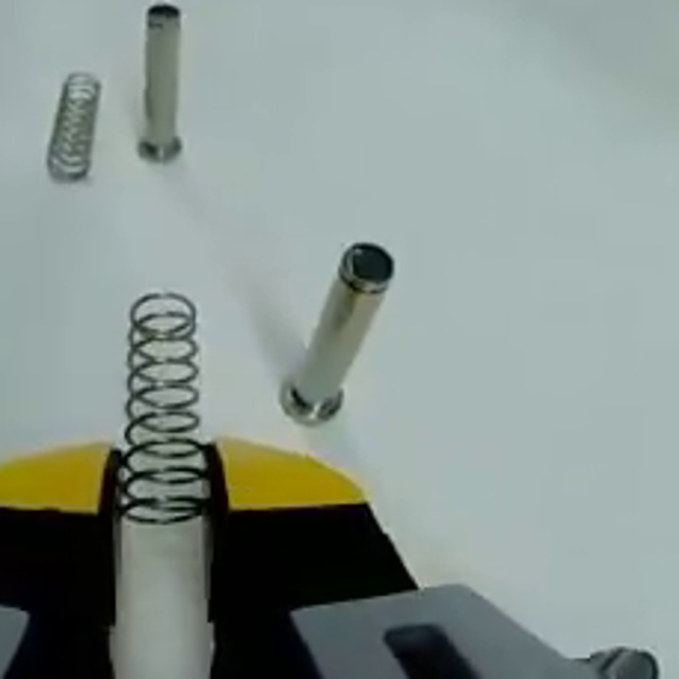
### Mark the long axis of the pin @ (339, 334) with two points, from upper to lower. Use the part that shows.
(376, 245) and (299, 421)

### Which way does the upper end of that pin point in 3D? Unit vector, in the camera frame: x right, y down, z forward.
[0.24, -0.55, -0.80]

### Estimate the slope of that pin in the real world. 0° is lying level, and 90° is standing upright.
88°

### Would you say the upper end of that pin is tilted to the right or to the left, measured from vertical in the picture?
right

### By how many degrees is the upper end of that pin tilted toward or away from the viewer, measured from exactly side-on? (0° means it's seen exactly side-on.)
54° toward

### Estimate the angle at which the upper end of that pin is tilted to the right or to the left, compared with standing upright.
1° right

